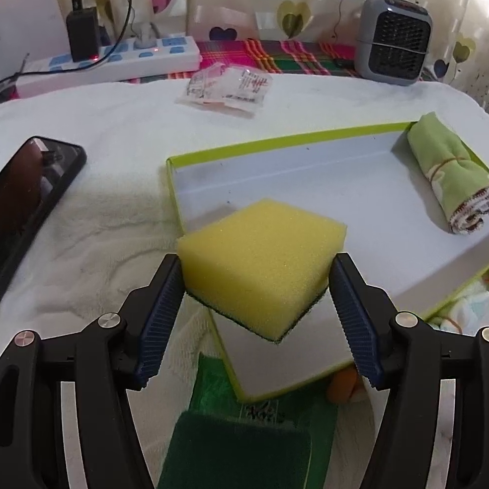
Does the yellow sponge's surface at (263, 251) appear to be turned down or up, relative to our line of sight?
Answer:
up
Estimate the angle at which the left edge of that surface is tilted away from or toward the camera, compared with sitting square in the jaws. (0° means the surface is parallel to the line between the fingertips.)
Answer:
toward the camera by 4°
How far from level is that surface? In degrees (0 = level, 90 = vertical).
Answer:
21°
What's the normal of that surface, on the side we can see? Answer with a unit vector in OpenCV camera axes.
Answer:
[0.06, -0.78, -0.62]
